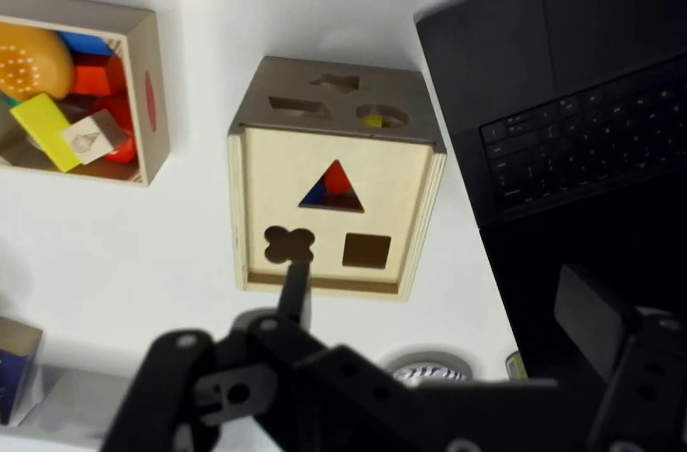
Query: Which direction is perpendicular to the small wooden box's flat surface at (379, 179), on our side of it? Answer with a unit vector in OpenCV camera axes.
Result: [0.03, 0.68, -0.73]
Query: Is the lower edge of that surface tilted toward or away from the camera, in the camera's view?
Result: away
